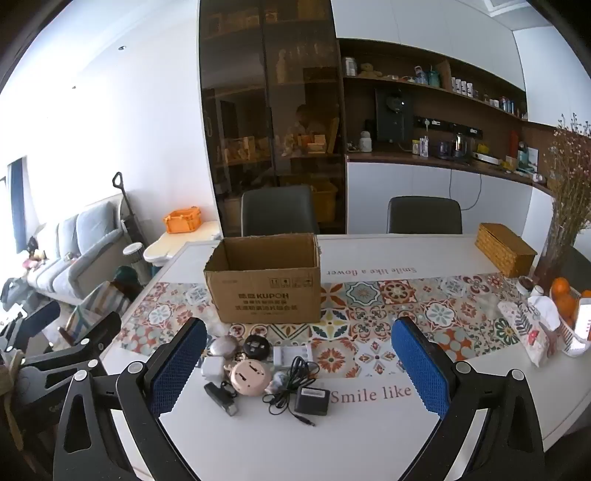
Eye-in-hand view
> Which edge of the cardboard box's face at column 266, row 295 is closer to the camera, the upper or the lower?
The upper edge.
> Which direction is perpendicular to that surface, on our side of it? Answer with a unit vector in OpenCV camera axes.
x=-0.03, y=0.48, z=-0.88
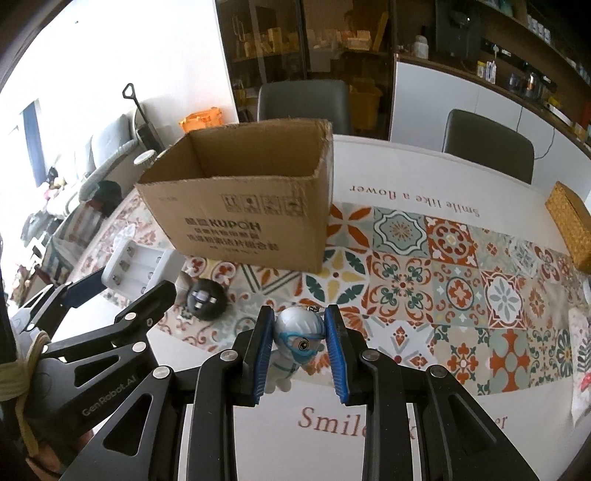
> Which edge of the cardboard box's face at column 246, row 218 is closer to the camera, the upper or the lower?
The upper edge.
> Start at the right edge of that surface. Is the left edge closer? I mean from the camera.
No.
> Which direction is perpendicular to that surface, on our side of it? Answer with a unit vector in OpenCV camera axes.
x=-0.21, y=0.77, z=-0.61
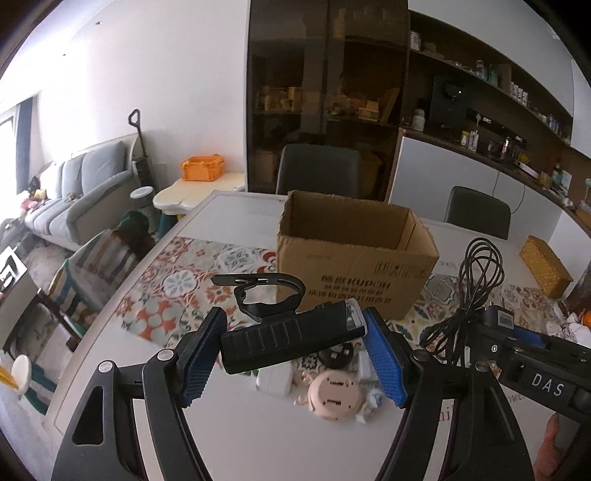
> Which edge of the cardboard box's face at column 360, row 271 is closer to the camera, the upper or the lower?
The upper edge.
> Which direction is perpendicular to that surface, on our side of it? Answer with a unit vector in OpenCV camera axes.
x=-0.12, y=0.58, z=-0.80
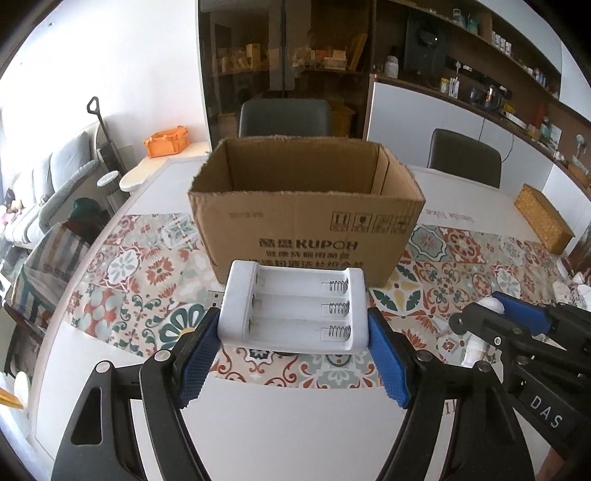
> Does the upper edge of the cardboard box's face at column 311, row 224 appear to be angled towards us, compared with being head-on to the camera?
Yes.
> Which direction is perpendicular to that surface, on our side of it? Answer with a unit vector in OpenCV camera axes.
x=-0.02, y=0.72, z=-0.69
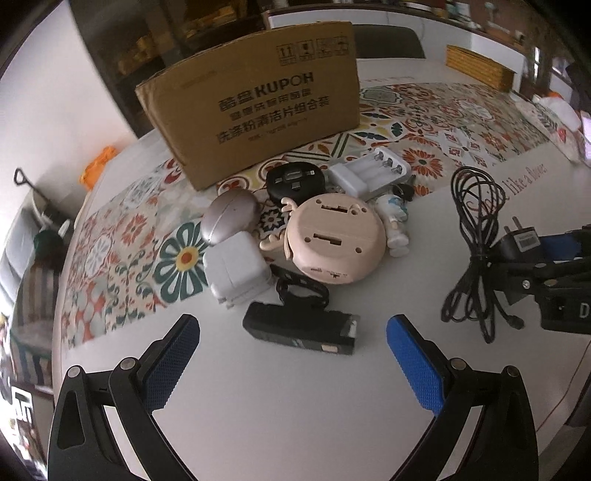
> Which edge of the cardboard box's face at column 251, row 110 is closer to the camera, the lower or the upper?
The upper edge.
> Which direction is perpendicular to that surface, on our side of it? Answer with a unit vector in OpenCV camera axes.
x=0.40, y=0.74, z=-0.55
